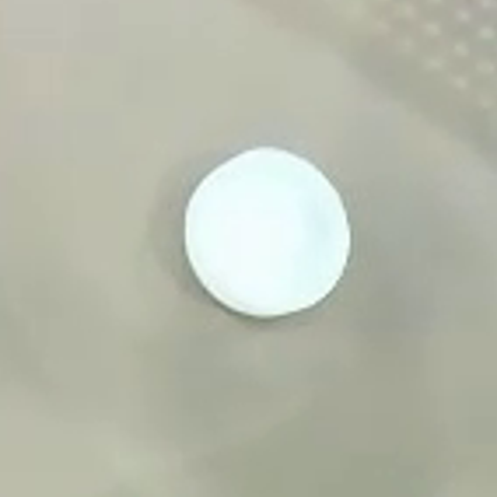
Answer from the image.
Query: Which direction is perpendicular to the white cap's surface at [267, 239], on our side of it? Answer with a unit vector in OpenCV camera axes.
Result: [0.39, -0.16, -0.91]
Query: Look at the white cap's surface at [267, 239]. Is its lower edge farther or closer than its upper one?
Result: closer
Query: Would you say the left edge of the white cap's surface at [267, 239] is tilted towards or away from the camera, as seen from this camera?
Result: towards the camera
